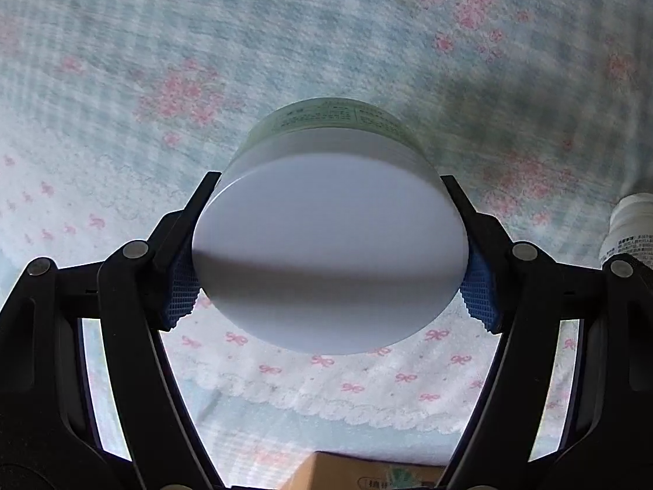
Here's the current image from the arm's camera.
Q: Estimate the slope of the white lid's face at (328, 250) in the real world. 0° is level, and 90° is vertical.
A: 8°
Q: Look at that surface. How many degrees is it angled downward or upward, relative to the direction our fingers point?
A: 7° up
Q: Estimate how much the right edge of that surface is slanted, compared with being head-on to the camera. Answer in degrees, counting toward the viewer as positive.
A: 2
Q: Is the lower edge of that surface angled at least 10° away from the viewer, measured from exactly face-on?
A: yes
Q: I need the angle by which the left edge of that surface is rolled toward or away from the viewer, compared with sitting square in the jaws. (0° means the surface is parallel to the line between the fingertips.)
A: 2° away
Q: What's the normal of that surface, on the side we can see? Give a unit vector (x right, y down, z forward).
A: x=-0.04, y=0.55, z=-0.84
